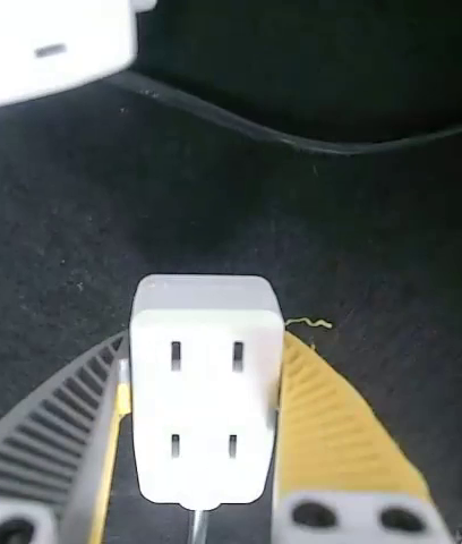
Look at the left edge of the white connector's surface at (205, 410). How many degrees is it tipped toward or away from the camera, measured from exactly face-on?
Toward by 5°
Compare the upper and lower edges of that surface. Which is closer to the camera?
Upper
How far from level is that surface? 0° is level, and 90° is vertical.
7°
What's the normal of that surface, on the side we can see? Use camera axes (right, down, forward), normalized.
(0.12, 0.44, -0.89)
